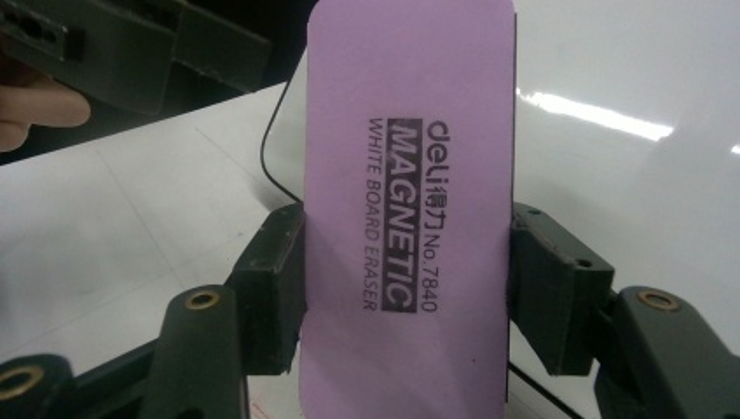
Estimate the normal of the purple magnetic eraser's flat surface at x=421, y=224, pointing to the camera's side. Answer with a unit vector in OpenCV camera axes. [-0.10, 0.08, -0.99]
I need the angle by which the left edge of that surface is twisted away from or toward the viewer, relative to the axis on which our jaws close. Away from the viewer by 6°
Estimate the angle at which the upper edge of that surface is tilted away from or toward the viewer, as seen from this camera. Toward the viewer by 7°
